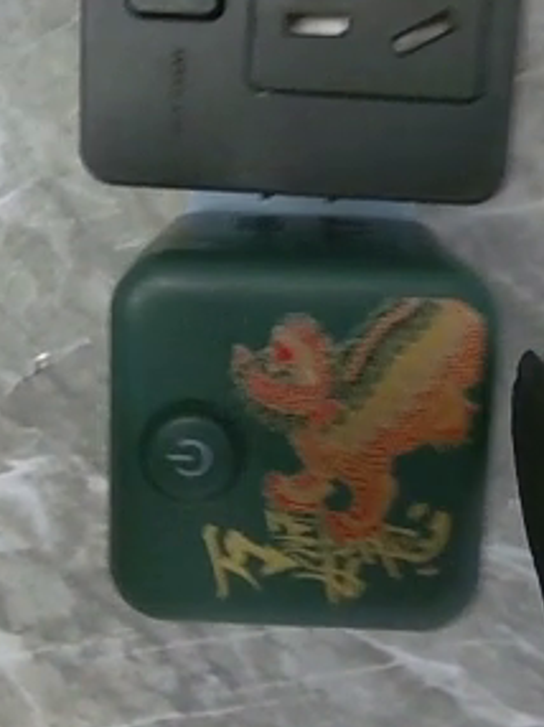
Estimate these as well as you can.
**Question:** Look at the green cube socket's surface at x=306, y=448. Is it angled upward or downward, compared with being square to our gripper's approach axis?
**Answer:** up

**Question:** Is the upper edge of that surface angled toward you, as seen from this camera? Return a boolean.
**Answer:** true

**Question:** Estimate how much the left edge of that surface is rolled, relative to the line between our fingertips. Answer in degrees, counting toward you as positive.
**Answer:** -1

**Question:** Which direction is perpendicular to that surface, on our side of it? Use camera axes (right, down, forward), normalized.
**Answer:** (-0.03, 0.25, -0.97)

